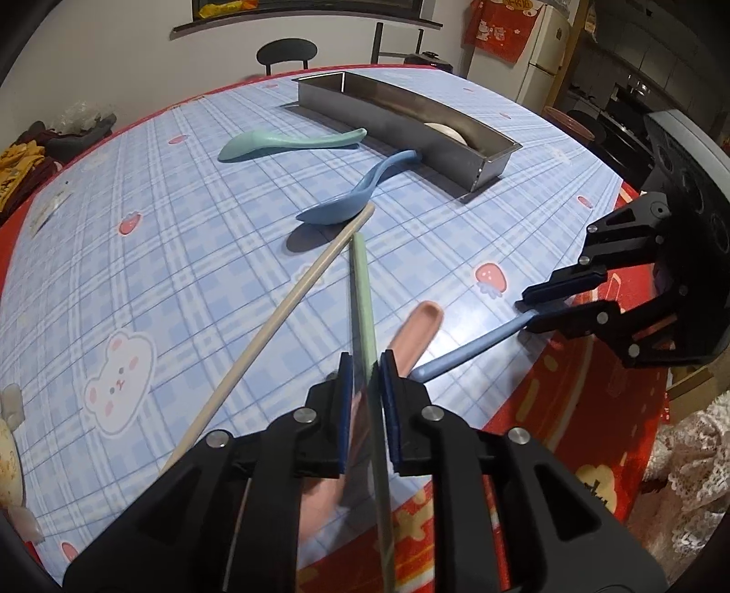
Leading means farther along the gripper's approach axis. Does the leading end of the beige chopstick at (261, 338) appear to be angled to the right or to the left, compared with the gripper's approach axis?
right
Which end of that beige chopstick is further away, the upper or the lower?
upper
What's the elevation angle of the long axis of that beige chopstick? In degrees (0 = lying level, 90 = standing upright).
1°
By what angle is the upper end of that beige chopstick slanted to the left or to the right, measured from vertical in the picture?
37° right
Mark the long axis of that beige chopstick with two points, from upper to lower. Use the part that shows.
(373, 204) and (164, 477)
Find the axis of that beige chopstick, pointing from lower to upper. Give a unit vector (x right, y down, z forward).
[0.48, -0.72, 0.50]
